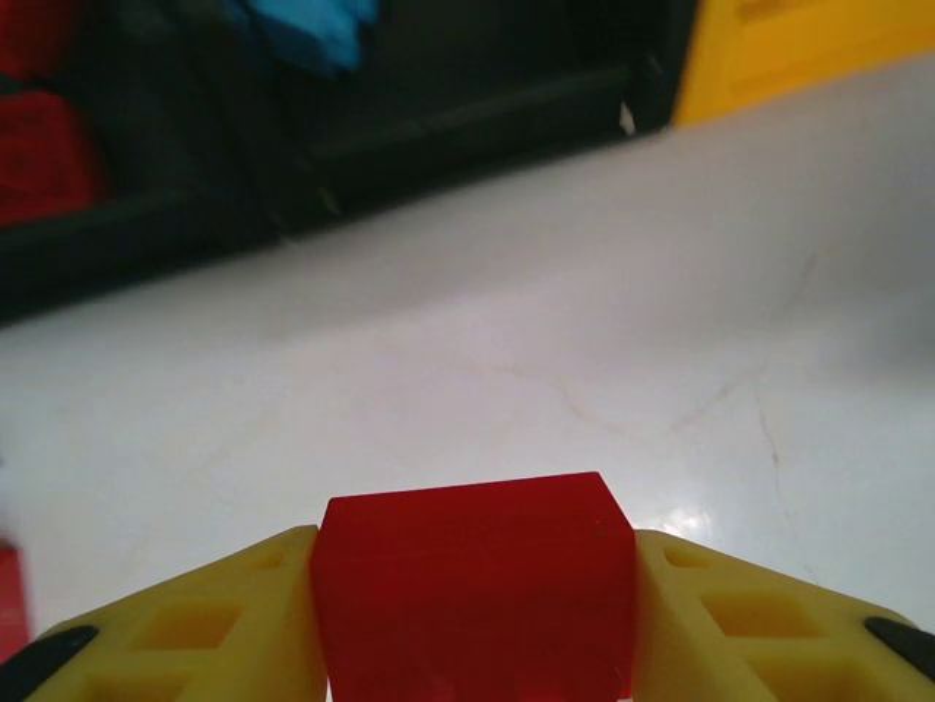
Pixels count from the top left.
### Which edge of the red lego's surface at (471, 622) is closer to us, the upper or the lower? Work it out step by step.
Normal (right, down, forward): (0.05, 0.17, -0.98)
Result: The upper edge

